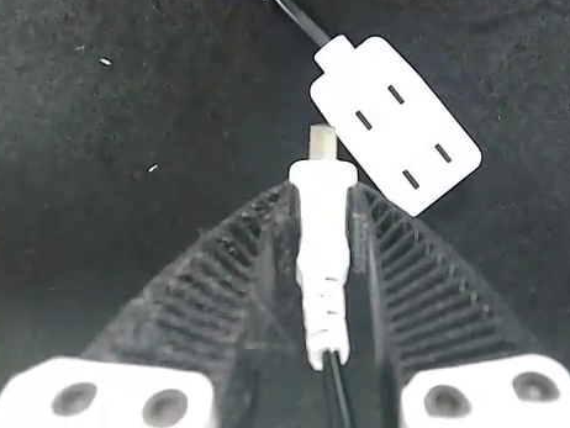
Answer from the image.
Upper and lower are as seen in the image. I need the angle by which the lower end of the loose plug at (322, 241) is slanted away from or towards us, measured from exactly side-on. 22 degrees towards.
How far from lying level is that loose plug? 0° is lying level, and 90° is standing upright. 35 degrees.
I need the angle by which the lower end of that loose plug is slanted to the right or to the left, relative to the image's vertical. 1 degree right.
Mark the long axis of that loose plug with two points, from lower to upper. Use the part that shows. (325, 369) and (319, 125)
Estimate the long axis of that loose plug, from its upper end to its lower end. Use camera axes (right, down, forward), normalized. (0.00, 0.91, -0.41)
